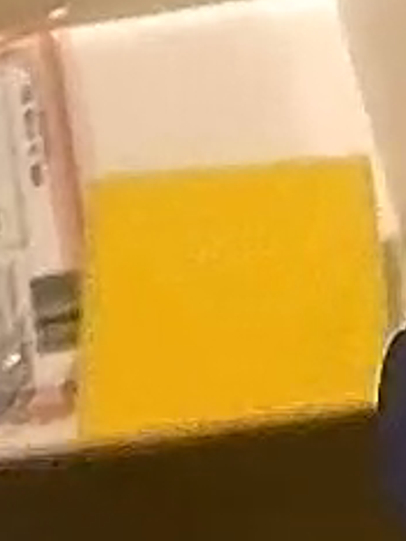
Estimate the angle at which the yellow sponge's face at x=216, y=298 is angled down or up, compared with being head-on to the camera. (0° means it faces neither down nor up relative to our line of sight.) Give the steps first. Normal (right, down, forward): x=-0.11, y=-0.62, z=-0.78
Result: 38 degrees up
